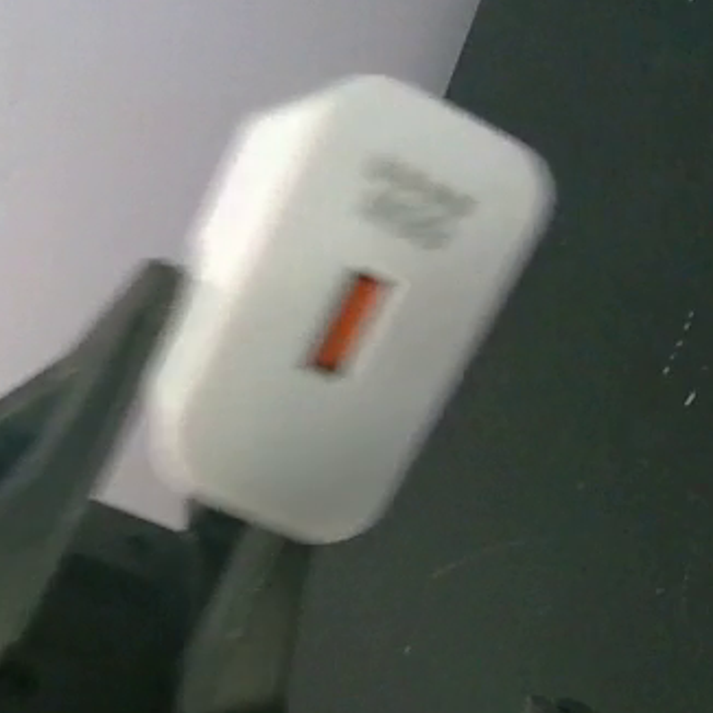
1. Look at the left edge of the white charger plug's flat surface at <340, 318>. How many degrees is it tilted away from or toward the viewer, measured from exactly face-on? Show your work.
Normal (right, down, forward): x=0.26, y=0.22, z=-0.94
Result: 14 degrees toward the viewer
